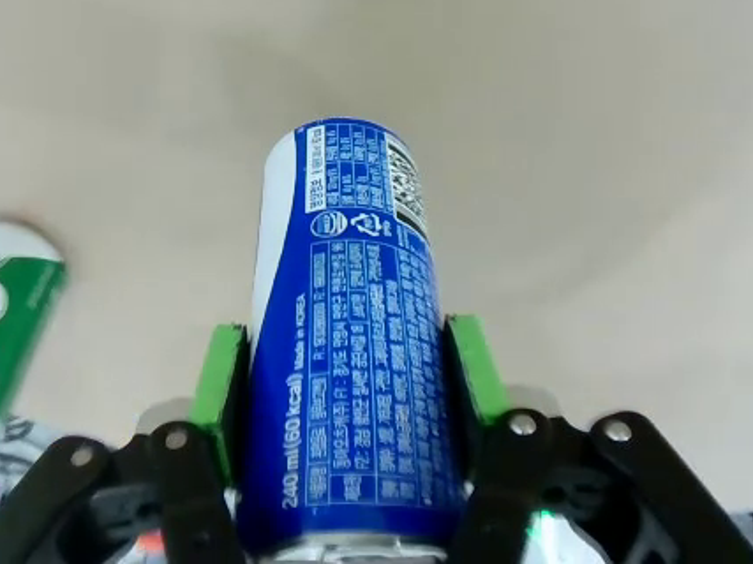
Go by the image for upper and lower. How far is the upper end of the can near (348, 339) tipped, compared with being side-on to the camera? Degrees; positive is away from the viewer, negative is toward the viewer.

47

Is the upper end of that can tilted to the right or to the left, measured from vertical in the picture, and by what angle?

3° left.

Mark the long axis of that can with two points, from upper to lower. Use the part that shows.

(336, 118) and (357, 561)

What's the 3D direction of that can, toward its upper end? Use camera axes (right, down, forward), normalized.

(-0.07, -0.70, 0.71)

